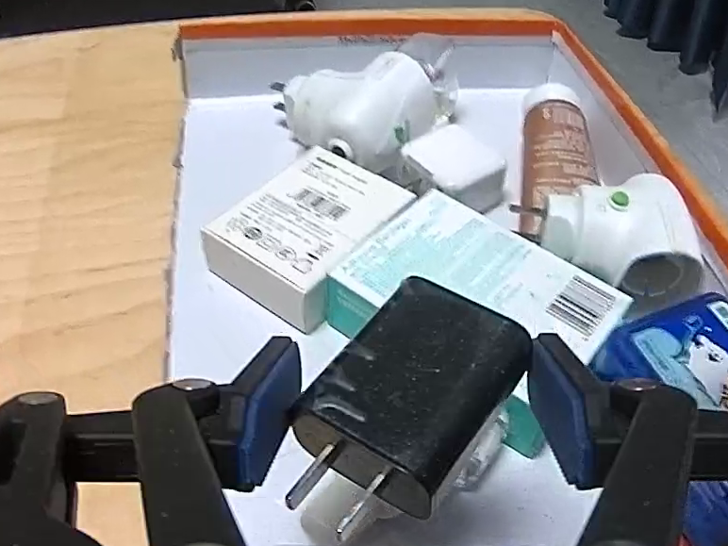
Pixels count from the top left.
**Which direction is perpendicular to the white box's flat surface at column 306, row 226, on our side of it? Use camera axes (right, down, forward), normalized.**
[0.01, -0.69, -0.72]

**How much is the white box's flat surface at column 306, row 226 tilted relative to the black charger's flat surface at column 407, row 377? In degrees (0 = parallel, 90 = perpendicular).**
2°

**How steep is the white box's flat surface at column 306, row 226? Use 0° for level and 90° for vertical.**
1°

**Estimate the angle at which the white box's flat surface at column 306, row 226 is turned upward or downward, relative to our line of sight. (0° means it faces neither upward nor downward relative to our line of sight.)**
up by 48°

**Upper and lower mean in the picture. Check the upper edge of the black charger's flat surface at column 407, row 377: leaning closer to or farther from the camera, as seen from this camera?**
farther

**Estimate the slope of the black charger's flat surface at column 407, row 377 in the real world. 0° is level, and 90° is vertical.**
3°

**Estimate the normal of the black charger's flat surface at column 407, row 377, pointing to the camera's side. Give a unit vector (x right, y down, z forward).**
[-0.02, -0.69, -0.72]

